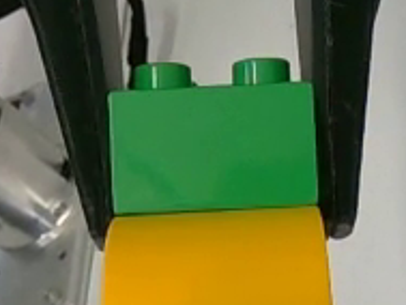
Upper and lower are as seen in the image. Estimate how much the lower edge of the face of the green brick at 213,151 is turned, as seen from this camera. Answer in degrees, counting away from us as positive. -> -6
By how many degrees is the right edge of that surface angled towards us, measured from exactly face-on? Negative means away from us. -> 4
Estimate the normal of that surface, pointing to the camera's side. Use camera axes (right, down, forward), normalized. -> (-0.08, -0.10, -0.99)
